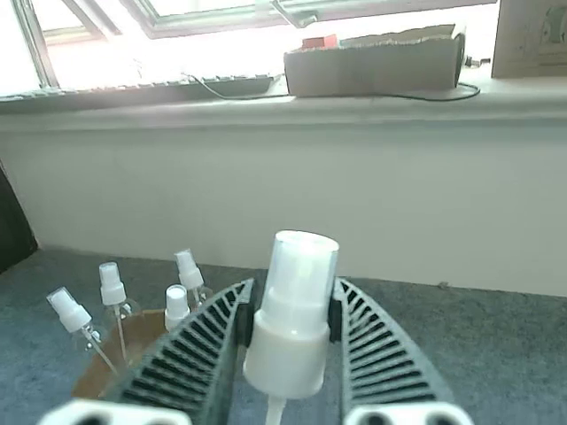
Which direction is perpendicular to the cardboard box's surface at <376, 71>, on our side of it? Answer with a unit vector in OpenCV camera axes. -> (-0.44, 0.54, -0.71)
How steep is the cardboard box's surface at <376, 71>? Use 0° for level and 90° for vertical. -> 86 degrees
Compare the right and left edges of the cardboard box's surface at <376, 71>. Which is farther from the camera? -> the left edge
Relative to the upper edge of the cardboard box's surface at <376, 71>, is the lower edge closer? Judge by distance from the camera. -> no
